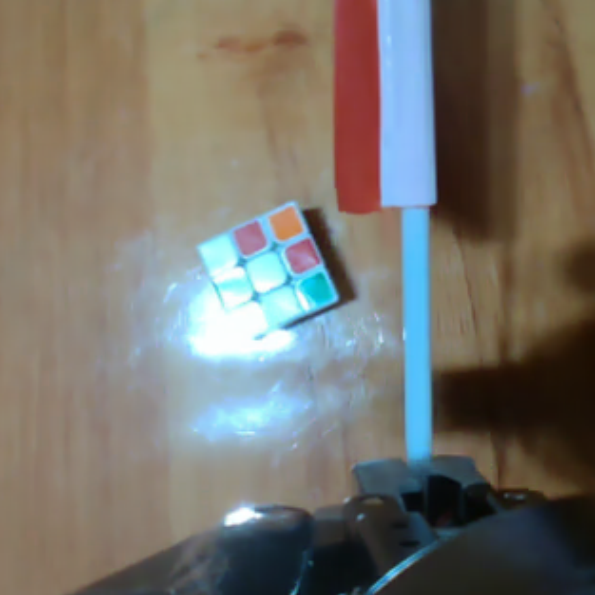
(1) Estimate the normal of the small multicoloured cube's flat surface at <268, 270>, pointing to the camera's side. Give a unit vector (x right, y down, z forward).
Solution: x=-0.07, y=-0.02, z=-1.00
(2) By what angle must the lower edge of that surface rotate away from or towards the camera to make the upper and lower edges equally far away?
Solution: Turn it 3° away from the camera.
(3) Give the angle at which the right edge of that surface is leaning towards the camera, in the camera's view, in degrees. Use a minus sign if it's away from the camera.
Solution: 6
